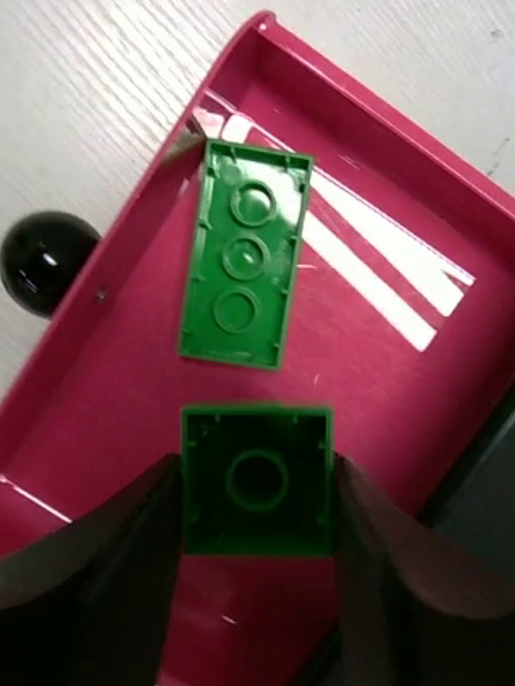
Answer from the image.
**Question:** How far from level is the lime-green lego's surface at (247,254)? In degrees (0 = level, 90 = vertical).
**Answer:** 1 degree.

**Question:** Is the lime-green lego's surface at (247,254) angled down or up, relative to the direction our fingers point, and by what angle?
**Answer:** Up by 36 degrees.

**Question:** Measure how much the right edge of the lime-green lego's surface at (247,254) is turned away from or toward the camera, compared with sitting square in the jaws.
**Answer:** Away from the camera by 8 degrees.

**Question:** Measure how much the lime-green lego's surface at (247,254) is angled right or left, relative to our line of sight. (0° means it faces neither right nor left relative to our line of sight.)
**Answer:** Right by 5 degrees.

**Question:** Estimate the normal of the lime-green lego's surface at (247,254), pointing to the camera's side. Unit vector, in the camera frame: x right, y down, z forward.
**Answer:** [0.10, 0.17, -0.98]

